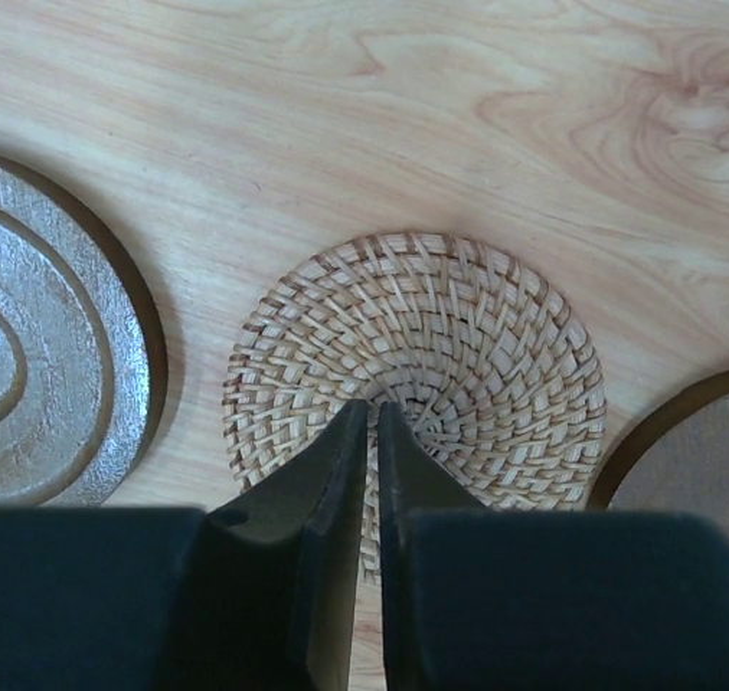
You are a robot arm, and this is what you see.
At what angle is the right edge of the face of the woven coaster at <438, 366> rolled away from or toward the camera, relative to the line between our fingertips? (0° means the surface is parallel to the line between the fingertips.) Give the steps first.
Normal (right, down, forward): [-0.04, 0.23, -0.97]
Line between the fingertips: [1.00, 0.00, -0.05]
Result: 1° away
